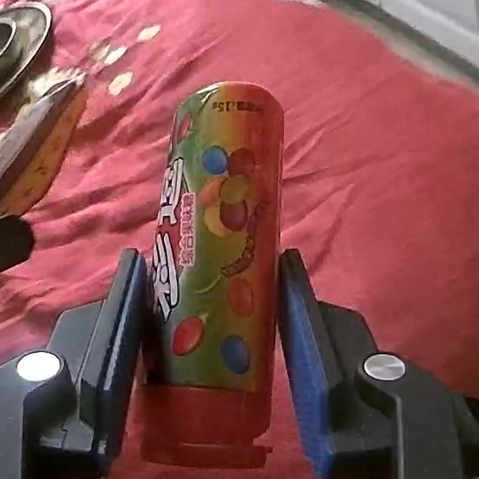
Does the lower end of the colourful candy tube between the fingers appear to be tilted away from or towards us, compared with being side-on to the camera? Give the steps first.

Ends: lower (205,468); upper (231,81)
Axis, upper to lower (right, down, forward): x=-0.05, y=0.94, z=-0.35
Result: Towards.

